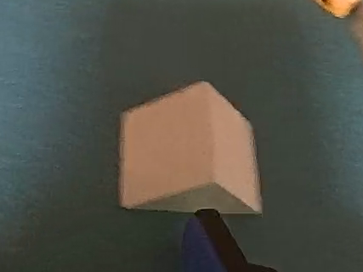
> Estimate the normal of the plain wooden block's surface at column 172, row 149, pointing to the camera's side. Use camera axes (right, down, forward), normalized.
(-0.46, -0.40, -0.80)
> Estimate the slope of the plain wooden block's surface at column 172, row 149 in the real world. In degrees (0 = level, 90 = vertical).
42°
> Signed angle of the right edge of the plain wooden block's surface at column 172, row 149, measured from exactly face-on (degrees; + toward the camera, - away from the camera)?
30
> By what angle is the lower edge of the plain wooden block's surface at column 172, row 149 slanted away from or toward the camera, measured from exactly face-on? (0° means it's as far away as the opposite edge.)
toward the camera by 25°
